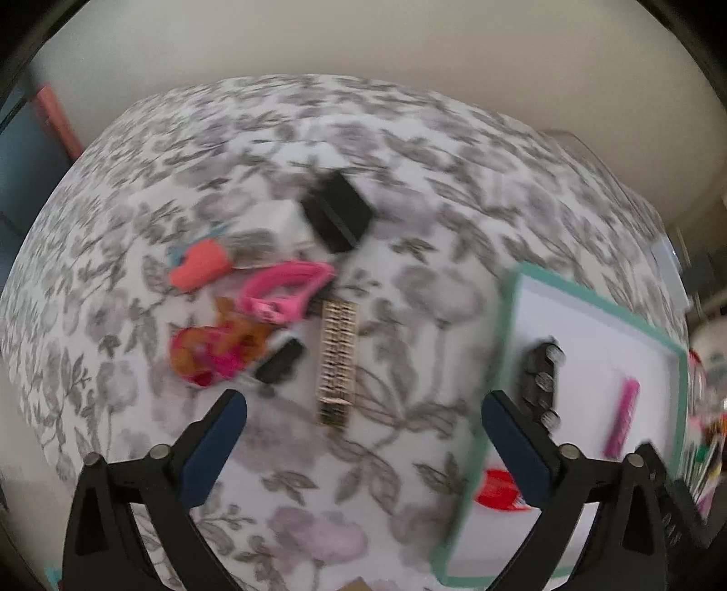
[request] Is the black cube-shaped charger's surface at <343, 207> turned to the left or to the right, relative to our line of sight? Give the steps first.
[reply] Normal (right, down, forward): (0.72, -0.01, -0.69)
Result: right
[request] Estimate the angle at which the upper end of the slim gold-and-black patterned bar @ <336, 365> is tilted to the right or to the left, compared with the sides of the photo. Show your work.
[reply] Ends: upper <338, 300>; lower <335, 430>
Result: 1° right
